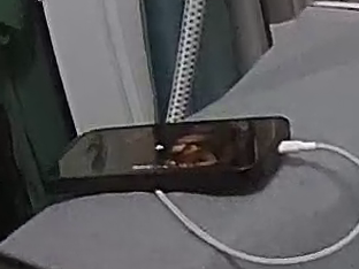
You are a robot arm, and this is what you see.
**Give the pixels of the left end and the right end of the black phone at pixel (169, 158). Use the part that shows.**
(49, 163) and (290, 156)

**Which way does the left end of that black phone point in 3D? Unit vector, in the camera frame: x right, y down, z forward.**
[-0.89, 0.01, 0.46]

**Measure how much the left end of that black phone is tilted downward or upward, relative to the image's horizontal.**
Downward by 2°.

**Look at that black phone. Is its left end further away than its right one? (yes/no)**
Yes.

